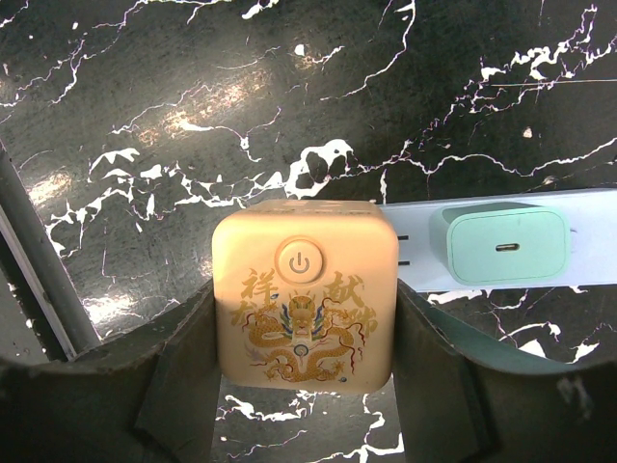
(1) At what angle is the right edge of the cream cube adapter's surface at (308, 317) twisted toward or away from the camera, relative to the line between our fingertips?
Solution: 6° toward
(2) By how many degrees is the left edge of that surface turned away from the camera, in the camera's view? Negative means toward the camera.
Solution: 7
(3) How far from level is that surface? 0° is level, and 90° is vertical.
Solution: 4°
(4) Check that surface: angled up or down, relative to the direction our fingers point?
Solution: up
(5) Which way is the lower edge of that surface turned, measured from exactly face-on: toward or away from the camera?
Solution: away
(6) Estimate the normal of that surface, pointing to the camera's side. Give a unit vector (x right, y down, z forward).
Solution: x=-0.12, y=0.13, z=-0.98
